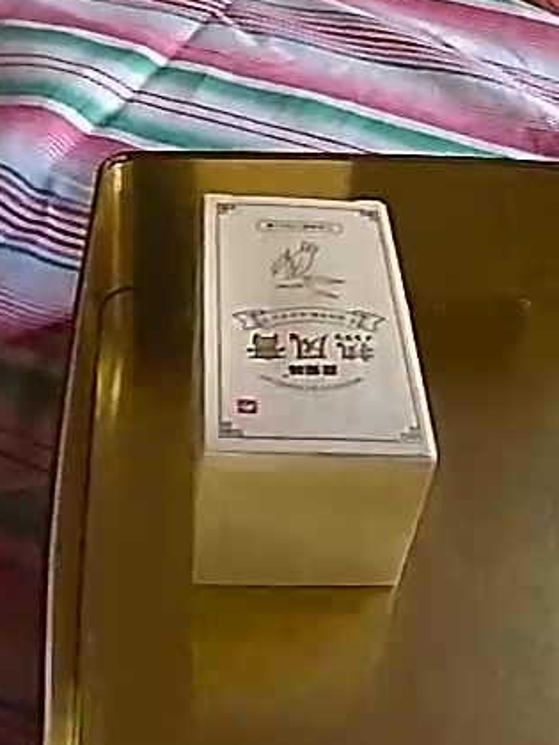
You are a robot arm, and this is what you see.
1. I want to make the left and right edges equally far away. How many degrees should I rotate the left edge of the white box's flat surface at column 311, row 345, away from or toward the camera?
Turn it away from the camera by 8°
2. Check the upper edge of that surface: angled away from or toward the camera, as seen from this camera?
Away
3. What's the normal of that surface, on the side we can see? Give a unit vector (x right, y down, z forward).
(0.07, -0.71, -0.70)
